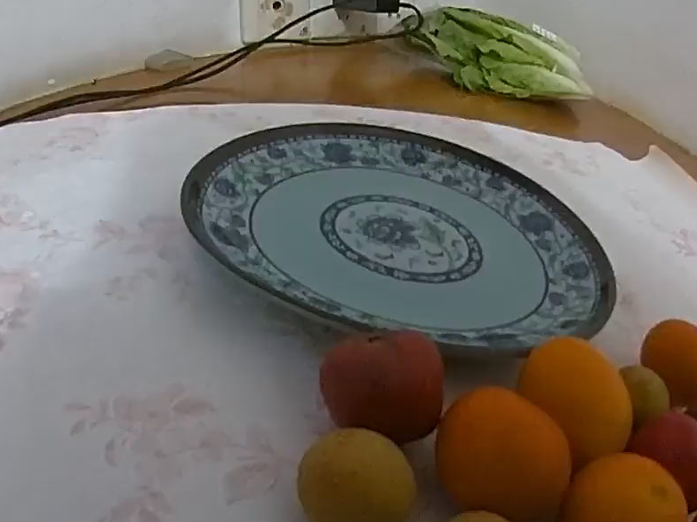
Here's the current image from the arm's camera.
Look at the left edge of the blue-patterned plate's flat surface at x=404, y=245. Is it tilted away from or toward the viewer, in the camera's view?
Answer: toward
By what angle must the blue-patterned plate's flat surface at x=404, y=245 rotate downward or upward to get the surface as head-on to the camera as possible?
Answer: turn it 58° down
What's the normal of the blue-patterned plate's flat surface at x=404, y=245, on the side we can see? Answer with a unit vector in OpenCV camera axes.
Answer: [0.14, -0.82, -0.55]
